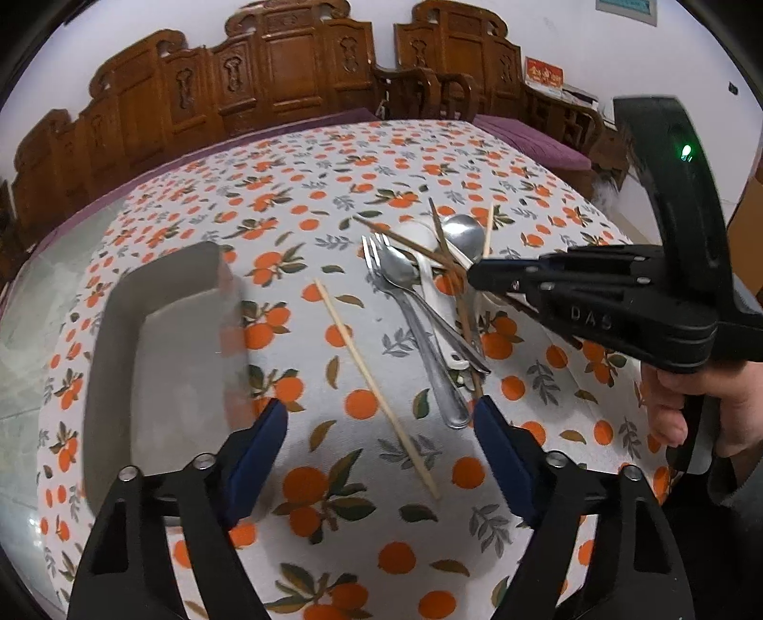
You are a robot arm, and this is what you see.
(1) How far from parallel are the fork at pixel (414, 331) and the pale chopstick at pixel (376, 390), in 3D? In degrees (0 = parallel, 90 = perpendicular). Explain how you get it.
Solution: Ends: lower (467, 425); upper (359, 238)
Axis, upper to lower (right, down, forward): x=0.39, y=0.73, z=-0.57
Other ends: upper (315, 279); lower (440, 498)
Other axis, lower to upper: x=-0.47, y=-0.70, z=0.55
Result: 5°
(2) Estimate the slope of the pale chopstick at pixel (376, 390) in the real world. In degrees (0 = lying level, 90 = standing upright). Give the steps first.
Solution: Ends: lower (440, 498); upper (315, 279)
Axis, upper to lower (right, down, forward): x=0.47, y=0.70, z=-0.55
Up: x=0.01, y=-0.63, z=-0.78
Result: 1°
